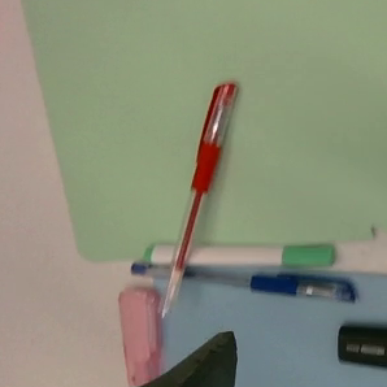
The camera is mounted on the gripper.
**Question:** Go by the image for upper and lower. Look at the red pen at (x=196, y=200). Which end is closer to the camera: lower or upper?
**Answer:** upper

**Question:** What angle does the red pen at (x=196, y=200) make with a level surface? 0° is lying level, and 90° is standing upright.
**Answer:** 1 degree

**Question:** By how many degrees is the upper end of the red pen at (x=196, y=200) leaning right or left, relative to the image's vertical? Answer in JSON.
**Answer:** {"direction": "right", "degrees": 15}

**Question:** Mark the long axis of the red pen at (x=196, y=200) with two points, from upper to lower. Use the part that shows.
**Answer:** (x=228, y=81) and (x=165, y=316)

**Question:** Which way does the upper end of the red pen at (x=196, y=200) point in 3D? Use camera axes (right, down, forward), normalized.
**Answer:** x=0.26, y=-0.94, z=-0.22

